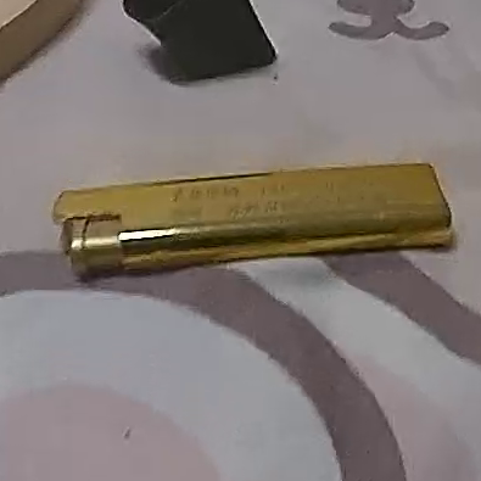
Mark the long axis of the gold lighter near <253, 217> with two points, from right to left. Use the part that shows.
<449, 200> and <56, 238>
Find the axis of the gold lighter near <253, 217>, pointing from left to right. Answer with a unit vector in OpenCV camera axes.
x=0.99, y=-0.10, z=0.08
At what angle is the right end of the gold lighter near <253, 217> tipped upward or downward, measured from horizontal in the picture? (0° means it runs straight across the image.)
6° upward
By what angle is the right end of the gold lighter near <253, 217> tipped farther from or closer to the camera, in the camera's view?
6° farther from the camera
